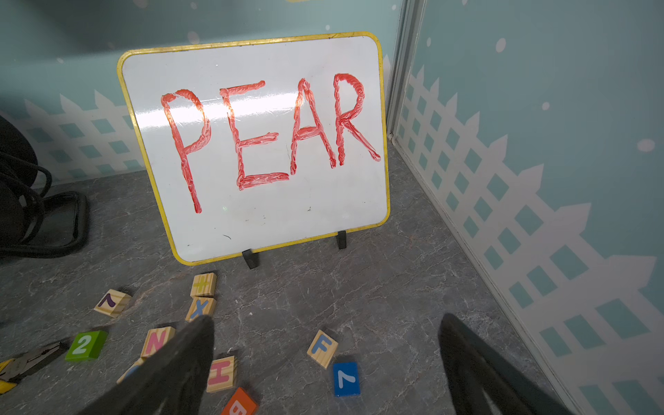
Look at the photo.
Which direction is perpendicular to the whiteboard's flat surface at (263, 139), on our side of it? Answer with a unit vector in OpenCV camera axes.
(0.22, 0.26, -0.94)

